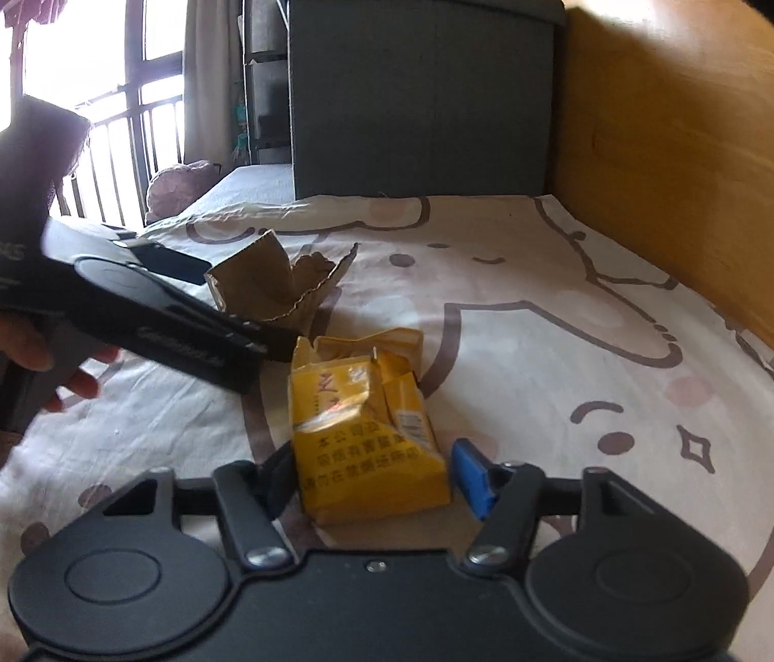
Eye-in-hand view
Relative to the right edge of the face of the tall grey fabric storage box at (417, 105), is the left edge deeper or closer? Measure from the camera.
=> closer
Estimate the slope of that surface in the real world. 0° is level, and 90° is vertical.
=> 90°
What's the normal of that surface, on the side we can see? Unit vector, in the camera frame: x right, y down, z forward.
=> x=0.17, y=0.54, z=-0.83
